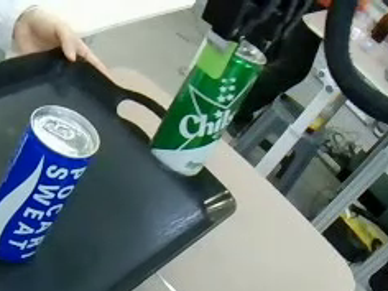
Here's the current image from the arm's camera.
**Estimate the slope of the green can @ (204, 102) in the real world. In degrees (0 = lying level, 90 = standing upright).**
84 deg

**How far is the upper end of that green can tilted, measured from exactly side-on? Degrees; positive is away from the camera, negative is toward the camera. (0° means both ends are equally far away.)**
-30

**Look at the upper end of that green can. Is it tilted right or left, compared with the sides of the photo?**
right

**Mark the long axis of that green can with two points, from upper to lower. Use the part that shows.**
(238, 37) and (169, 168)

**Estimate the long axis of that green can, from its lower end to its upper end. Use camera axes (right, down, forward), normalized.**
(0.40, -0.72, -0.56)

